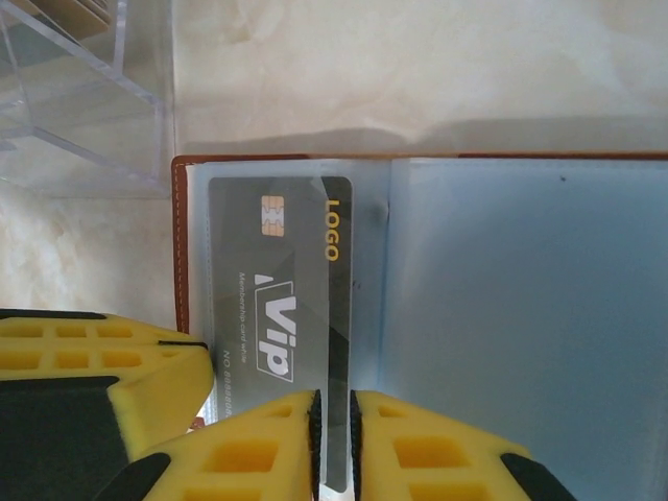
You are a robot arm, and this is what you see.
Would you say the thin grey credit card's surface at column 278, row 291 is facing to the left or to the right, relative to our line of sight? to the left
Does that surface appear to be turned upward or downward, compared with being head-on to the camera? downward
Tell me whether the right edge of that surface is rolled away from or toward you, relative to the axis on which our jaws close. toward me
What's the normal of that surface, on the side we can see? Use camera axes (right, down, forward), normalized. x=-0.56, y=0.12, z=-0.82
